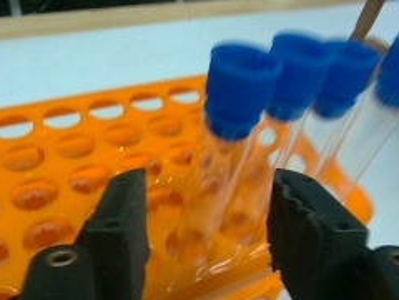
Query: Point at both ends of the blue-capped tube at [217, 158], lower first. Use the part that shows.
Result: [185, 264] and [251, 46]
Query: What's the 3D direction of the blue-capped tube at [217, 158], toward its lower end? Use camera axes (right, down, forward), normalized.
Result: (-0.17, 0.70, 0.69)
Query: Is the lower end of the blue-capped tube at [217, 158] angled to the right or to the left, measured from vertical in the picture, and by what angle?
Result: left by 17°
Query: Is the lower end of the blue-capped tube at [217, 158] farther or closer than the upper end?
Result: farther
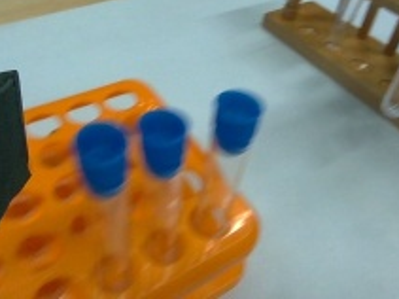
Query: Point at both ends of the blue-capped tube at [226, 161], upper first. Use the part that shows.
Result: [243, 91] and [208, 236]
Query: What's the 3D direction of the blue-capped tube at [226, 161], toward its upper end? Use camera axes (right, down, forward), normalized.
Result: (0.11, -0.65, -0.75)
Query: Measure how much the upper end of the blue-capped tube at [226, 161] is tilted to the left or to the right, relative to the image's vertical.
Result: right by 14°
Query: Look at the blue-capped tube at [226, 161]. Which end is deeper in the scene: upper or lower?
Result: lower
